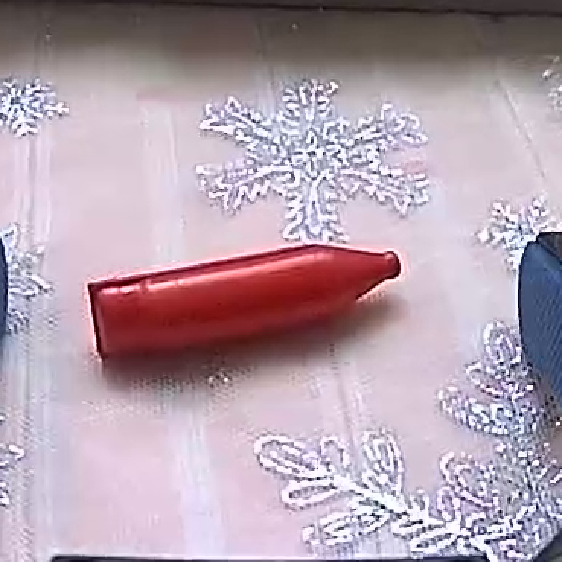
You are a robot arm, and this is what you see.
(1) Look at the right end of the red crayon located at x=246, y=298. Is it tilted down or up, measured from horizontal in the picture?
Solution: Up.
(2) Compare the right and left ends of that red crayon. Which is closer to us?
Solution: Left.
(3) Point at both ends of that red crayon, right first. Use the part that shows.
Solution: x=401, y=268 and x=90, y=324
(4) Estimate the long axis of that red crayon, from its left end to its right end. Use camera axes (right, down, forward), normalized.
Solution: (0.93, -0.17, 0.31)
